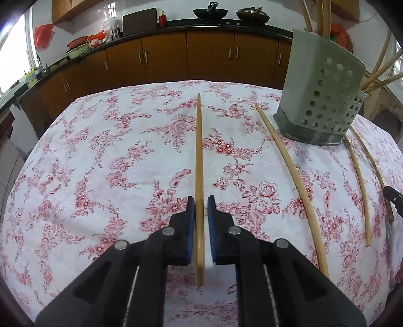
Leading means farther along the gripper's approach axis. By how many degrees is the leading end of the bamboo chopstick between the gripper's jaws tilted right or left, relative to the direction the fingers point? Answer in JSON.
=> {"direction": "none", "degrees": 0}
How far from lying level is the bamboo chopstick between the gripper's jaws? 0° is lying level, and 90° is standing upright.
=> 2°.
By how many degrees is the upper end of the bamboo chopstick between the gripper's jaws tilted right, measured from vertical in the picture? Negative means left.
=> 0
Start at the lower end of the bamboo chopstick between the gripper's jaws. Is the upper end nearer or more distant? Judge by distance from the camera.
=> More distant.
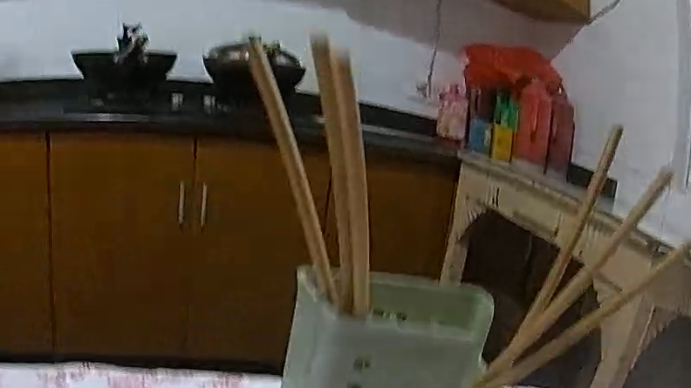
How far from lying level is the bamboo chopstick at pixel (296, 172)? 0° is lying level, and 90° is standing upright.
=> 66°.
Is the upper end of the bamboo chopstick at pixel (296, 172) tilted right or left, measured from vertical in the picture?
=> Left.
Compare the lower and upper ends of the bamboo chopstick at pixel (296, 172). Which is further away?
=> The lower end.
